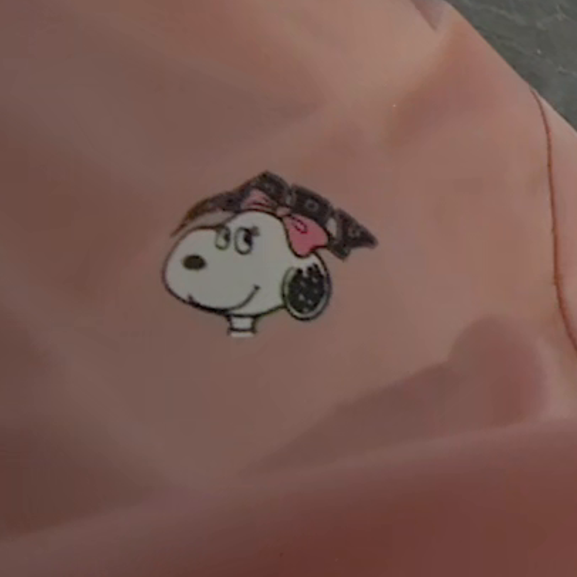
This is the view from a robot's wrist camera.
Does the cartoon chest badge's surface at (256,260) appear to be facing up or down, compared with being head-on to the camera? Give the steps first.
Normal (right, down, forward): (0.60, -0.12, -0.79)
Result: up
